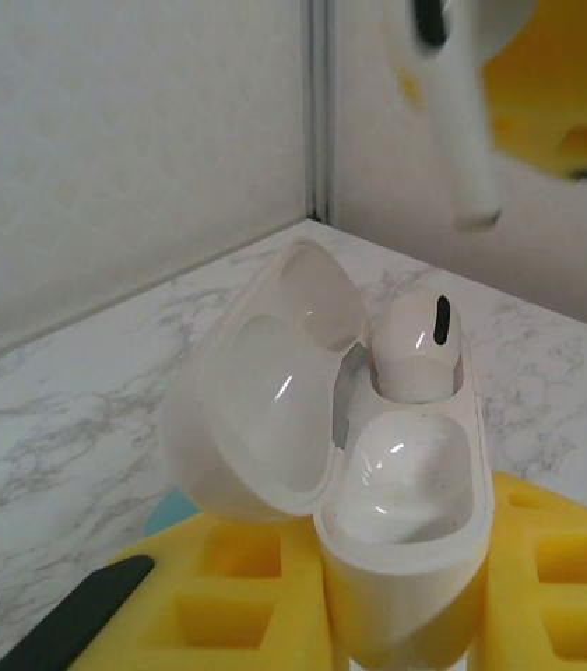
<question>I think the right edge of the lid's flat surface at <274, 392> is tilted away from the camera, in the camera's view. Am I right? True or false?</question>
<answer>true</answer>
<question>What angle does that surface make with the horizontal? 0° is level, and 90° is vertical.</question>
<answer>43 degrees</answer>
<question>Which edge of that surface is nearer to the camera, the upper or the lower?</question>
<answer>lower</answer>
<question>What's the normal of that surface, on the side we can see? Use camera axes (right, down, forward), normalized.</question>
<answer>(0.64, -0.55, -0.53)</answer>
